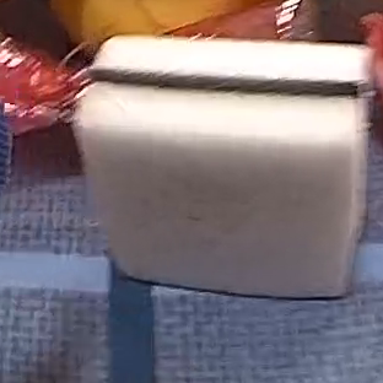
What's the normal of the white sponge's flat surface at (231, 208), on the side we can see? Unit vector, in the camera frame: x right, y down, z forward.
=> [-0.18, 0.77, -0.61]
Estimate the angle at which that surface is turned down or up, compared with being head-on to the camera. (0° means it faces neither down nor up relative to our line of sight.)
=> 52° down
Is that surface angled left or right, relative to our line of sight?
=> left
